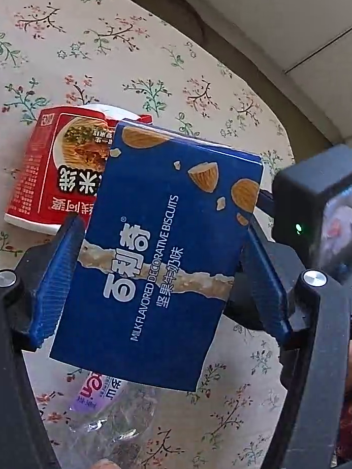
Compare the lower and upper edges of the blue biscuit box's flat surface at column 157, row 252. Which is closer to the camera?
Upper
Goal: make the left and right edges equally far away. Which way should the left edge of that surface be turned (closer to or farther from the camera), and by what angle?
0°
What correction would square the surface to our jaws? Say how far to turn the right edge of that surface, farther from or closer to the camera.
0°
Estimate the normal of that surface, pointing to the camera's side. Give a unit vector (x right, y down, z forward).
(0.06, 0.08, -0.99)
